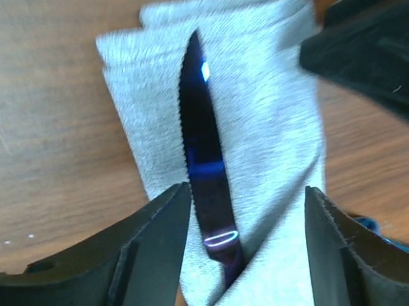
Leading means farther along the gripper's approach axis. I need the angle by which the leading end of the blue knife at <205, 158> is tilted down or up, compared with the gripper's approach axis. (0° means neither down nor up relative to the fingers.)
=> 67 degrees up.
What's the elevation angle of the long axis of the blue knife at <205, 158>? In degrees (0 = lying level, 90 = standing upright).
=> 1 degree.
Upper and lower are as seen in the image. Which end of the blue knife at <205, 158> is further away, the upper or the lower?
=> Lower.
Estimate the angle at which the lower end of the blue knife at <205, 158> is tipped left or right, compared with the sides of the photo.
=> 10 degrees right.
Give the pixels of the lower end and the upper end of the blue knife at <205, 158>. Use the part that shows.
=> <227, 287> and <184, 33>
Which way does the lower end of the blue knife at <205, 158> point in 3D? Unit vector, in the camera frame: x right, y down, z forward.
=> [0.15, 0.88, 0.46]
